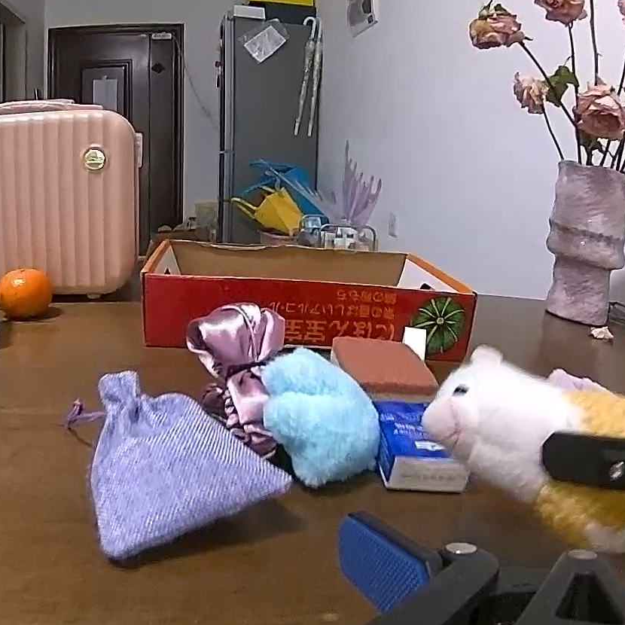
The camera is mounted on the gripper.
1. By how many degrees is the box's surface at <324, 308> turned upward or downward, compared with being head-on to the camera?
Down by 17°.
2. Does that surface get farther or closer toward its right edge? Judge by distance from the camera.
Farther.
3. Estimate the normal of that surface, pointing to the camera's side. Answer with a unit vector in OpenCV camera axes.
[0.15, 0.30, -0.94]
